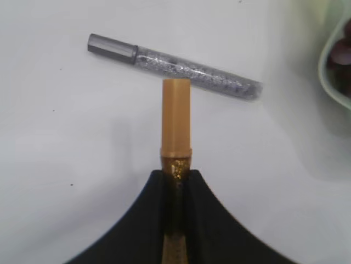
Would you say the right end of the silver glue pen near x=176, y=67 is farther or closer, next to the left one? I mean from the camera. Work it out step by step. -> Ends: right x=260, y=94; left x=88, y=40
Axis, left to right (right, down, forward): x=0.95, y=0.25, z=0.21
Result: farther
